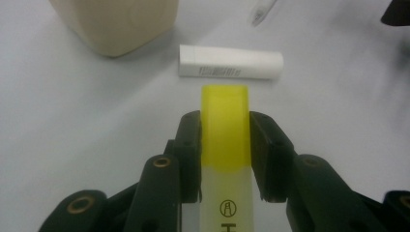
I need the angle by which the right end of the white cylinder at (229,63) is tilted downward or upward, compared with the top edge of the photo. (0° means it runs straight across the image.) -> 5 deg downward
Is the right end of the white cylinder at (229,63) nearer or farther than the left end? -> Farther
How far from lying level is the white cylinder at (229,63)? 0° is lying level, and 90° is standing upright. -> 2 deg
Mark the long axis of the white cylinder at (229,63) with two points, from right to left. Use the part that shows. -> (283,68) and (178,59)
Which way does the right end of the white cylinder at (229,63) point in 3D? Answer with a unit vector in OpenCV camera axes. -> x=0.98, y=0.03, z=0.18
